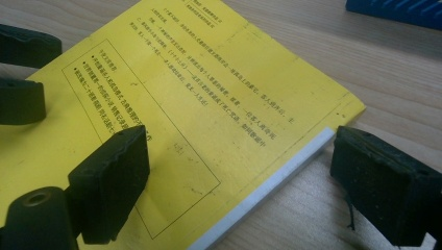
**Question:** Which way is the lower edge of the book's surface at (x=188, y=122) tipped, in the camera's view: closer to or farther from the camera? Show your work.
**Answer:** Normal (right, down, forward): [-0.16, -0.41, -0.90]
Result: Closer

